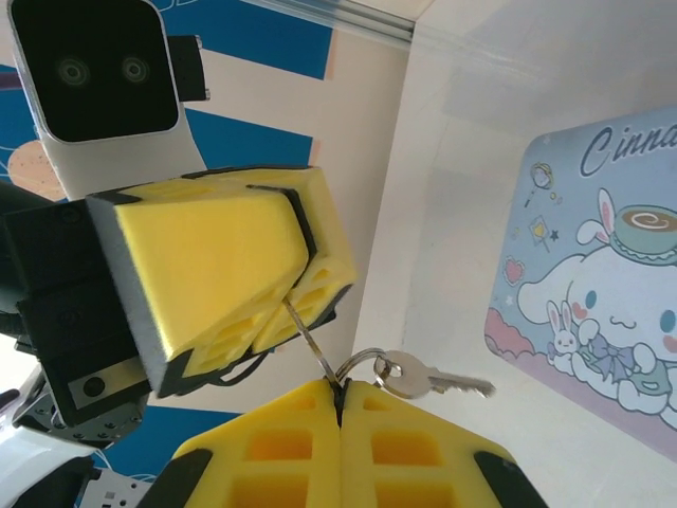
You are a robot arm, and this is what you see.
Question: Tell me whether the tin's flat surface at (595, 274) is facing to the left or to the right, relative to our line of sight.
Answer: to the left

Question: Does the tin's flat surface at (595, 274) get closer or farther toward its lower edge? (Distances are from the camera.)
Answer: closer

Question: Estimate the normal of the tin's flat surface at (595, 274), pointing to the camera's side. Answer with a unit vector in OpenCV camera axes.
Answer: x=-0.96, y=-0.16, z=-0.24

